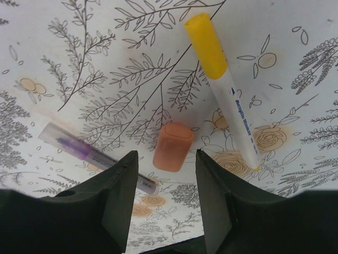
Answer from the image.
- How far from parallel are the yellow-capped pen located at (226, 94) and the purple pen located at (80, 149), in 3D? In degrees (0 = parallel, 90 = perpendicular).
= 20 degrees
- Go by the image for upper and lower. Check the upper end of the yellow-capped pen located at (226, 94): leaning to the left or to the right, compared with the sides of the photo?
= to the left
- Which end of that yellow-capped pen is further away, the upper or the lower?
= the lower end
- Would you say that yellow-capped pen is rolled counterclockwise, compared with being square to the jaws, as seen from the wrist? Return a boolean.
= true
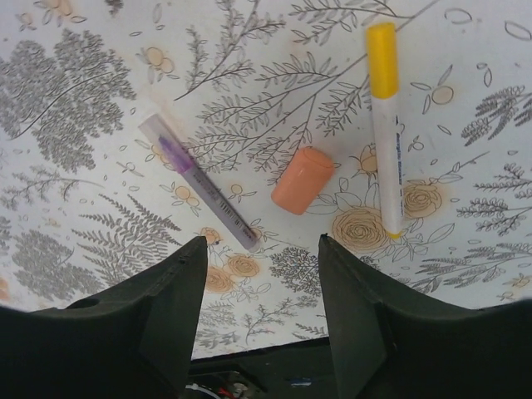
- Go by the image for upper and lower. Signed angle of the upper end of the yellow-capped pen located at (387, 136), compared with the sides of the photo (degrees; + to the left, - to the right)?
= 4
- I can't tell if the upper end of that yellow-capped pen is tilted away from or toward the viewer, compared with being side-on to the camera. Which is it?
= toward the viewer
